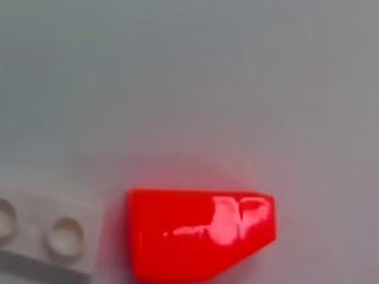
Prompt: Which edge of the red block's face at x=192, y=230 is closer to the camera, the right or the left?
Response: Left.

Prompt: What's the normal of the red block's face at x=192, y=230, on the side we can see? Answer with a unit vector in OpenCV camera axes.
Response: x=0.15, y=-0.07, z=-0.99

